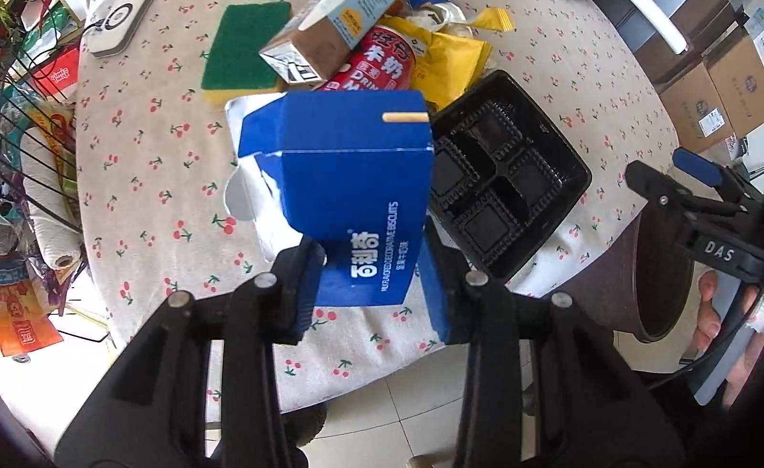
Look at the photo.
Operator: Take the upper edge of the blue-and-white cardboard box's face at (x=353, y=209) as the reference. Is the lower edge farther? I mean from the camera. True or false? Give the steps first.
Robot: Normal (right, down, forward): x=0.09, y=0.70, z=-0.70
Result: true
